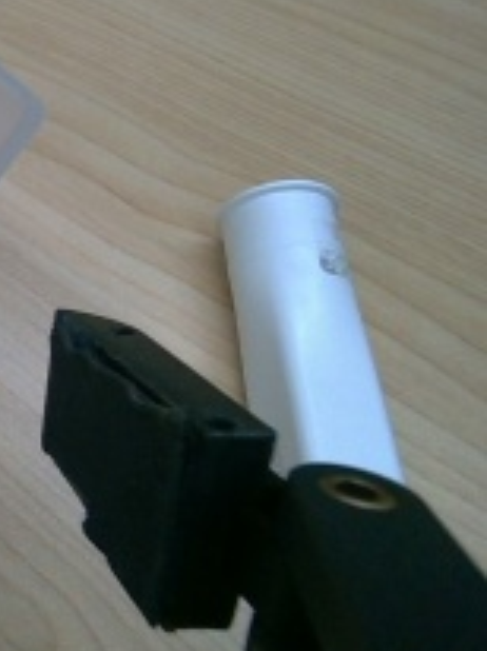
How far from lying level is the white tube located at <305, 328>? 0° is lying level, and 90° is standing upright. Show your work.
Ends: lower <341, 482>; upper <271, 183>
Axis, upper to lower (right, down, forward): x=0.14, y=0.91, z=-0.39
Up: x=0.44, y=-0.47, z=-0.76
Result: 4 degrees
